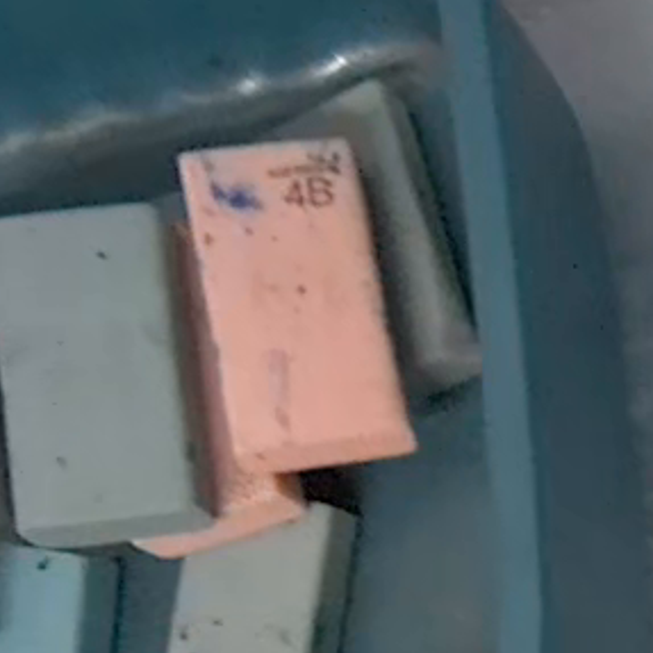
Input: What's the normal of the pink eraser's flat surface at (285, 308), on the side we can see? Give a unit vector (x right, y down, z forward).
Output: (-0.16, -0.41, -0.90)
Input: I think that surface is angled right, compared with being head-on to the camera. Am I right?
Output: No
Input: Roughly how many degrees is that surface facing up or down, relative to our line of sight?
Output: Up by 25 degrees
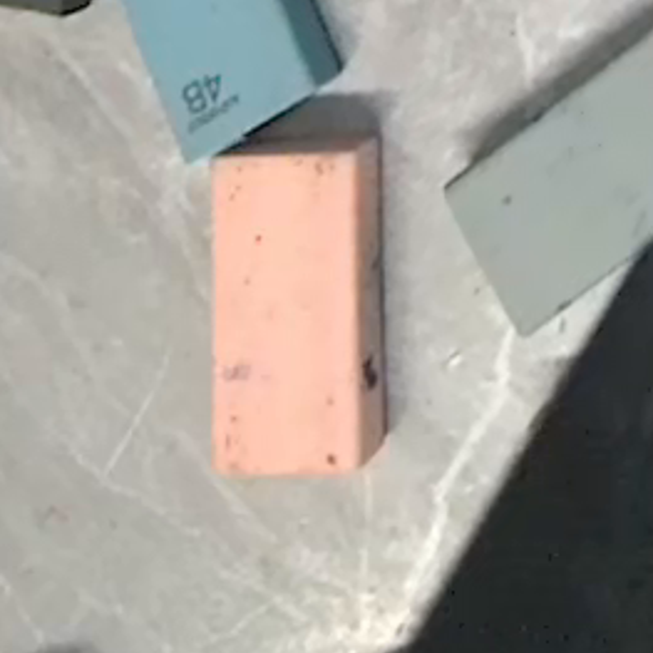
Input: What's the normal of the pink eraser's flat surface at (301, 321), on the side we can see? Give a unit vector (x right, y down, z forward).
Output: (-0.44, 0.32, -0.84)
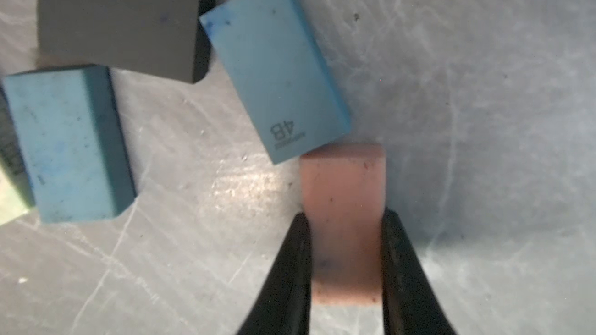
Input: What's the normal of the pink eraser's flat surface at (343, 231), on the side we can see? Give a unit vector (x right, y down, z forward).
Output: (-0.18, 0.44, -0.88)
